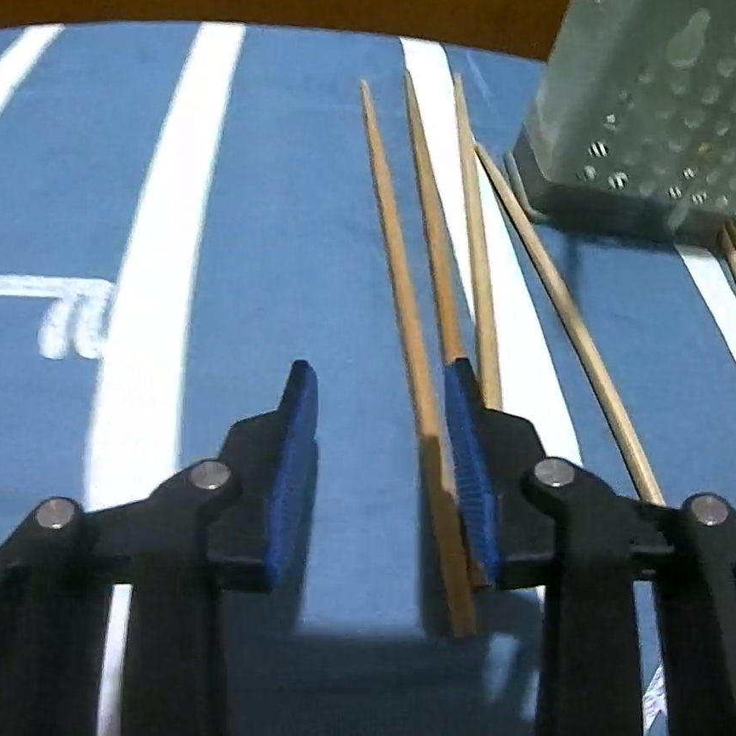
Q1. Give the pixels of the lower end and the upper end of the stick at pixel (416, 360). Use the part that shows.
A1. (465, 636) and (363, 81)

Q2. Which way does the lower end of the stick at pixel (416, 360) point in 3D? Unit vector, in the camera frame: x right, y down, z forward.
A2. x=0.11, y=0.88, z=-0.45

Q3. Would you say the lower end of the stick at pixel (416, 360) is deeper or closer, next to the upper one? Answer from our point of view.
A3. closer

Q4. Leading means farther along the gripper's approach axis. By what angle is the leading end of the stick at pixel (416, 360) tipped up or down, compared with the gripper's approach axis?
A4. 34 degrees up

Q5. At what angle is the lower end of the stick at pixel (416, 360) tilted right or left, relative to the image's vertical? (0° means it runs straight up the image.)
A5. 10 degrees right

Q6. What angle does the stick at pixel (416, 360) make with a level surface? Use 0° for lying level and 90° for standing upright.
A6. 0 degrees

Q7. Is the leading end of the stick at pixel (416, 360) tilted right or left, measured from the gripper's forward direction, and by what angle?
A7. 9 degrees left

